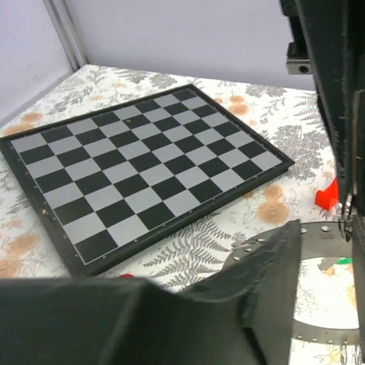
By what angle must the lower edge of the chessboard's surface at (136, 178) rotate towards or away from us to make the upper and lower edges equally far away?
turn it 49 deg away from us
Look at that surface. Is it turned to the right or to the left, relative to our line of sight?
left
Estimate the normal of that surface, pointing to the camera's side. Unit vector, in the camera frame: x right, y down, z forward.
[-0.17, -0.72, -0.67]
